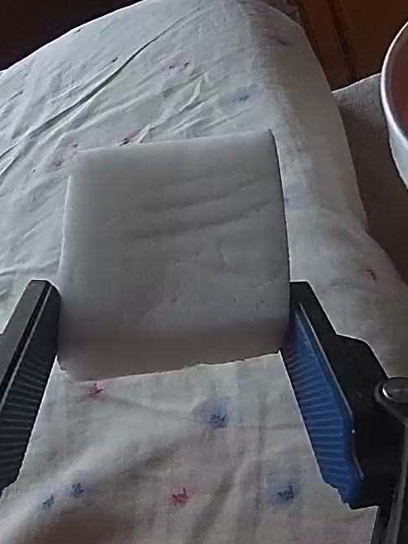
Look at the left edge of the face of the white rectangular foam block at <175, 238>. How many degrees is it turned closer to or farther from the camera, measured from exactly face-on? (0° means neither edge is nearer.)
12 deg farther
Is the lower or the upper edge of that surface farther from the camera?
upper
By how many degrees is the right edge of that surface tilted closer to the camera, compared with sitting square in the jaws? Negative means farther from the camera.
12
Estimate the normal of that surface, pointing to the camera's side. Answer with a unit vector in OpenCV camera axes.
[-0.14, -0.38, -0.91]
